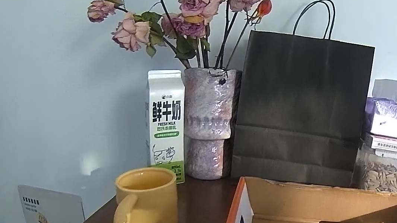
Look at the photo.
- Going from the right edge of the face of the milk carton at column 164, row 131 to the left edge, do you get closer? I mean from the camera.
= Yes.
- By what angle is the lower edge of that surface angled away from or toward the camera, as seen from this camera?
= 10 deg away.
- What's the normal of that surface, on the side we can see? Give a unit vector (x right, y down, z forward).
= x=0.30, y=0.11, z=-0.95
